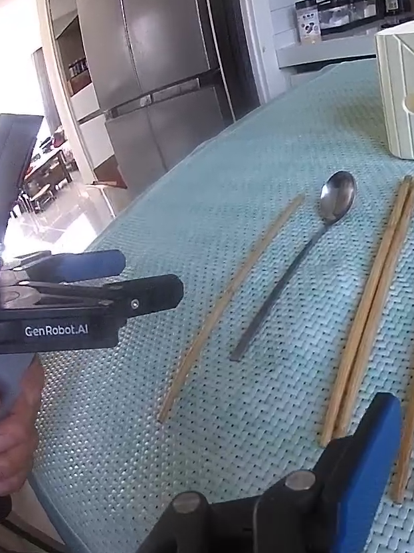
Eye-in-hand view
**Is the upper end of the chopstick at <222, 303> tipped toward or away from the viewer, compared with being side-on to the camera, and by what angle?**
away by 35°

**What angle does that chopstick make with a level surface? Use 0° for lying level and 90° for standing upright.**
1°

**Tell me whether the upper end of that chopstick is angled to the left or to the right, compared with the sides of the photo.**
right

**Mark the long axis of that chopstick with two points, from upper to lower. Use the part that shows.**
<301, 192> and <158, 421>

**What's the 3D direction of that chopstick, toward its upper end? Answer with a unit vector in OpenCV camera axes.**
[0.52, -0.66, 0.54]

